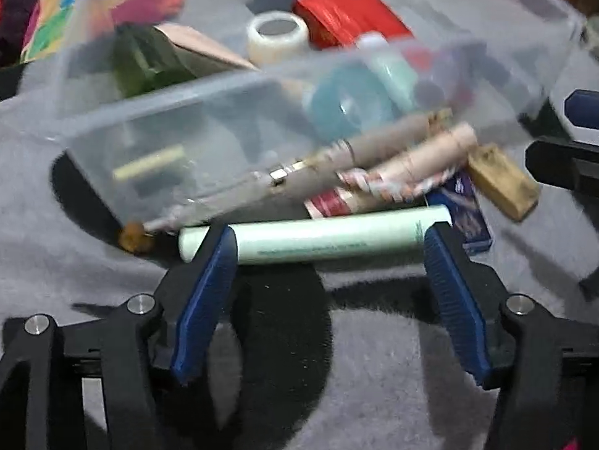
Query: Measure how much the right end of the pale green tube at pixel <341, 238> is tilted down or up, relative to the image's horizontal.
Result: 7 degrees up
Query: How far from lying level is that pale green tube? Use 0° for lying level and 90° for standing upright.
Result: 6 degrees
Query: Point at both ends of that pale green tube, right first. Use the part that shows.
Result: <451, 221> and <230, 249>
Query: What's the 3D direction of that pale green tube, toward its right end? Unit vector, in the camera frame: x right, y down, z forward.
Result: x=0.99, y=-0.11, z=-0.05
